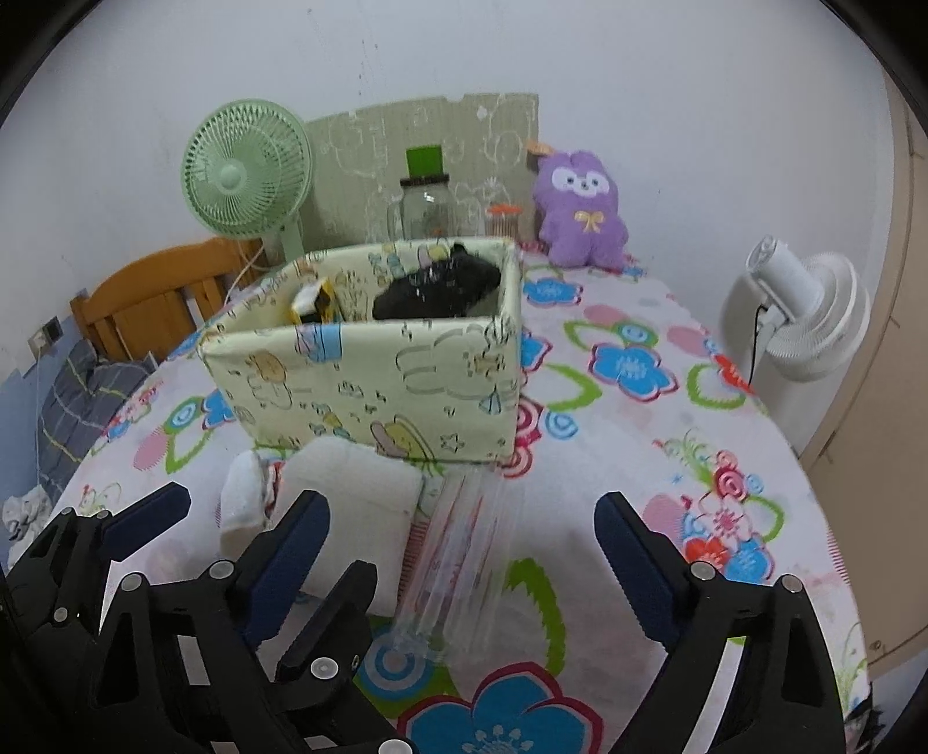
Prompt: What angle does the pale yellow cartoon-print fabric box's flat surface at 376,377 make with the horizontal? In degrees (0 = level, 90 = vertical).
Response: 89°

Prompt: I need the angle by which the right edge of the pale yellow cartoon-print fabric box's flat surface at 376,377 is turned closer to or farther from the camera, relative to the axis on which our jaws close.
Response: Closer by 6°

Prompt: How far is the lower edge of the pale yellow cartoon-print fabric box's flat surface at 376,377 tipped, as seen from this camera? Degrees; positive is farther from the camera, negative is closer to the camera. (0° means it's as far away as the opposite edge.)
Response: 40

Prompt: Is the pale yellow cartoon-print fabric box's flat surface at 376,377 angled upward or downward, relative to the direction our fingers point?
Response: Down

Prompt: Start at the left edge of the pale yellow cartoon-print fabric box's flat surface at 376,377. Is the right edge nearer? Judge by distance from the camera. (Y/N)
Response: Y

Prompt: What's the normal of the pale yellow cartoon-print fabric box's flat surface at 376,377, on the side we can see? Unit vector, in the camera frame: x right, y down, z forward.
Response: [-0.11, 0.61, -0.79]

